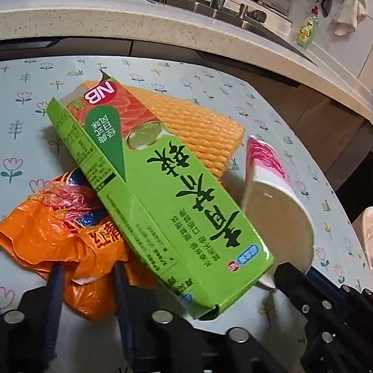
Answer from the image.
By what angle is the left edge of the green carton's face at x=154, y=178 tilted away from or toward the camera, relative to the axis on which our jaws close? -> 25° away from the camera
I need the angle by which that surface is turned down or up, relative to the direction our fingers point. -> 32° up
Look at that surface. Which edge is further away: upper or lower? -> the upper edge
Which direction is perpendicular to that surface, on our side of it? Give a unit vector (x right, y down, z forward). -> (-0.05, -0.32, -0.95)
